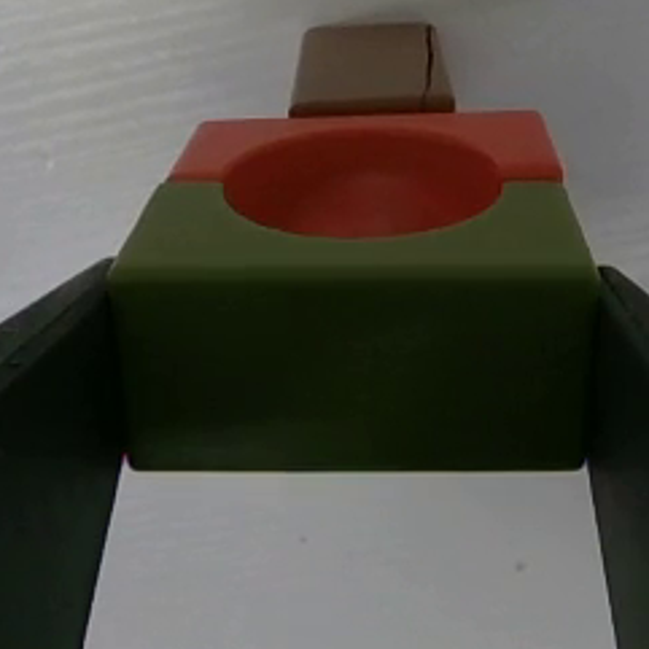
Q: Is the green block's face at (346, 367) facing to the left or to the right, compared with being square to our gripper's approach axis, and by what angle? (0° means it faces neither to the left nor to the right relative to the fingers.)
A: 1 degree to the right
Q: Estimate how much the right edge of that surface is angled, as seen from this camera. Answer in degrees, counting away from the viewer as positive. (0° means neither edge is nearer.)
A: -2
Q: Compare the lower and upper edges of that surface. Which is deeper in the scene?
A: the lower edge
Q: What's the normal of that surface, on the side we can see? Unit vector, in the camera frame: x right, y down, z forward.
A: x=-0.05, y=0.49, z=-0.87
